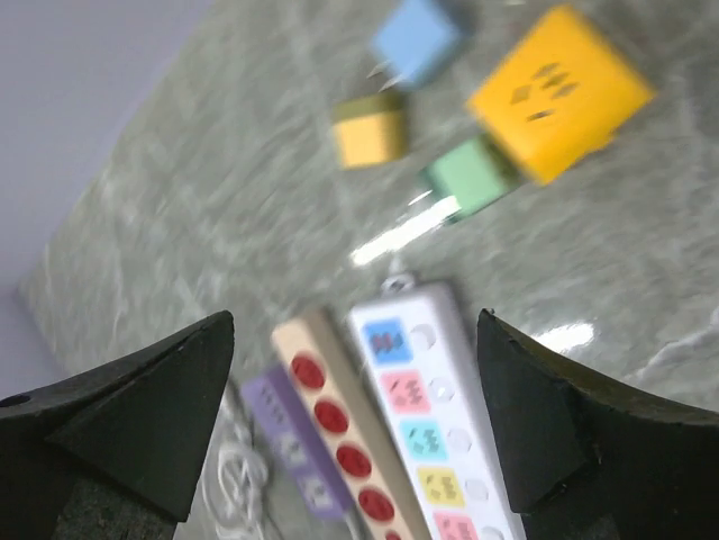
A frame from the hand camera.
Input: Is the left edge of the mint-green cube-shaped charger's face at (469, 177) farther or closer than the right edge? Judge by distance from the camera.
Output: farther
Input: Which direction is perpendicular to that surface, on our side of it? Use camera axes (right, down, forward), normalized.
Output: (-0.48, 0.27, -0.83)
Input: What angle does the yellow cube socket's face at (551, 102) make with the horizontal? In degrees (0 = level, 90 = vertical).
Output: 2°
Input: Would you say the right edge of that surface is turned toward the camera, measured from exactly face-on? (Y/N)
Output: Y
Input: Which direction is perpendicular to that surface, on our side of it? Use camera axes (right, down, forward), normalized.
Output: (-0.55, 0.31, -0.77)
